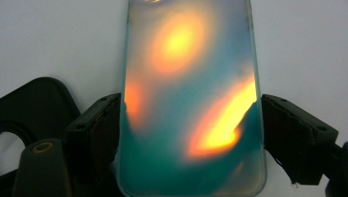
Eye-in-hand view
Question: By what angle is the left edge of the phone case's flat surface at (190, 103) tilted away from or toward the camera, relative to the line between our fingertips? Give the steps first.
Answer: Normal (right, down, forward): [-0.04, -0.21, -0.98]
Line between the fingertips: [1.00, 0.01, 0.00]
Result: away by 2°

